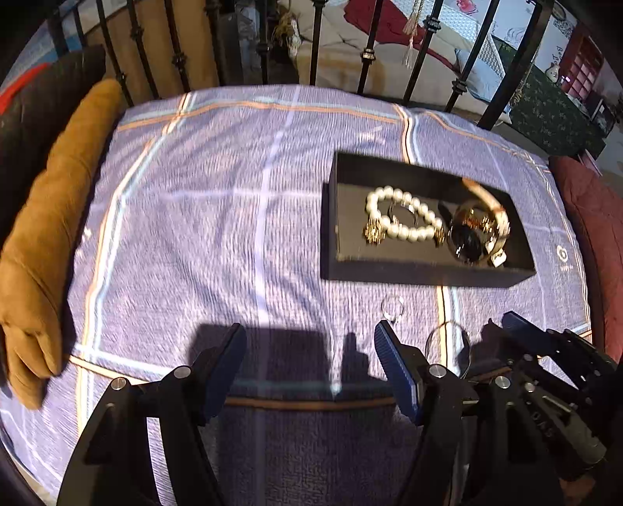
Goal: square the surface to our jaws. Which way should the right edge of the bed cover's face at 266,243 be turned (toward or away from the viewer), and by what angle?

turn it toward the viewer by 4°

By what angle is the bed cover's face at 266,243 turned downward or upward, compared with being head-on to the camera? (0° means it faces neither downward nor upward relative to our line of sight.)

up by 27°

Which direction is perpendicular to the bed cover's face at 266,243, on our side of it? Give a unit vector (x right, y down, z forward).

x=0.09, y=-0.41, z=-0.91

